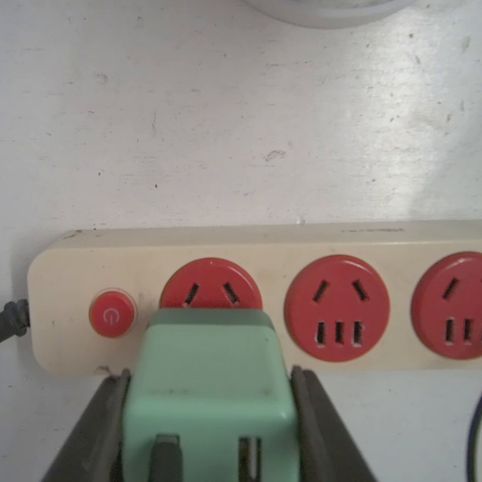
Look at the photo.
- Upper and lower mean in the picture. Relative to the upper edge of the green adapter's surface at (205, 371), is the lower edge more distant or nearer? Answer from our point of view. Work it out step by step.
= Normal (right, down, forward): x=0.03, y=-0.95, z=-0.31
Result: Nearer
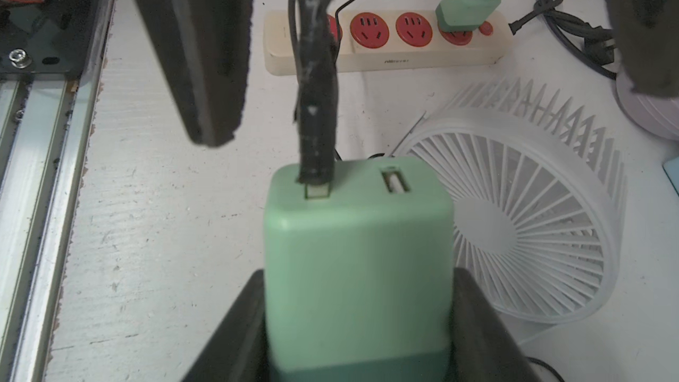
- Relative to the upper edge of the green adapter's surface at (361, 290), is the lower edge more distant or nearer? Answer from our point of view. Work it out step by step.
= Normal (right, down, forward): x=0.11, y=0.36, z=-0.93
Result: More distant
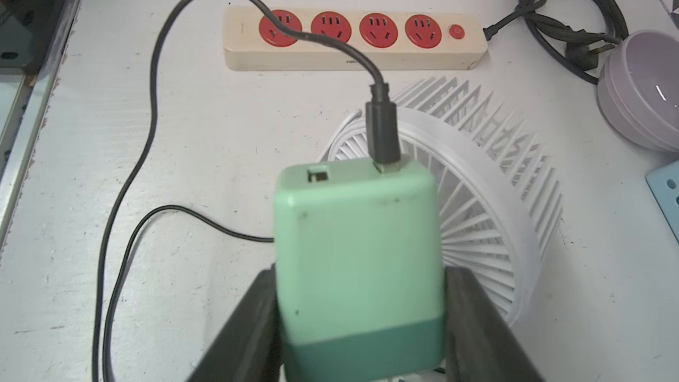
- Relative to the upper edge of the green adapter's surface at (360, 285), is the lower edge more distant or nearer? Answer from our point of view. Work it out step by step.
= Normal (right, down, forward): x=0.13, y=0.20, z=-0.97
Result: More distant
